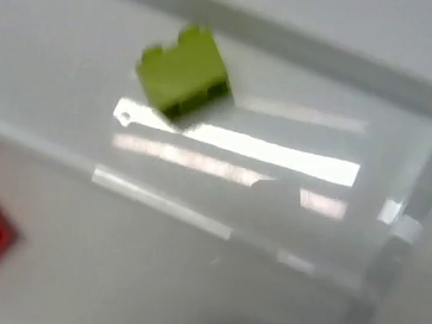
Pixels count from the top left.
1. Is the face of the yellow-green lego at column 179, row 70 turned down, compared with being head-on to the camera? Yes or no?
no
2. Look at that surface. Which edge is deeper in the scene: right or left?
left
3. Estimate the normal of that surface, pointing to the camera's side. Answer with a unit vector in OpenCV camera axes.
x=-0.13, y=-0.09, z=-0.99
